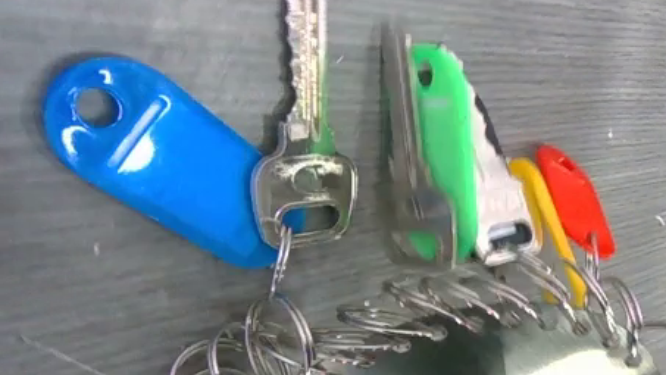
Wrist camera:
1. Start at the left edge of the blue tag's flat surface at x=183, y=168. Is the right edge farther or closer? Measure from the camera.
farther
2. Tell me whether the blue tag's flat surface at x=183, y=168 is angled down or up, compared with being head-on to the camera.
down
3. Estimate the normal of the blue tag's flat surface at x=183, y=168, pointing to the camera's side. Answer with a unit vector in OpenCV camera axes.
[0.56, 0.22, -0.80]
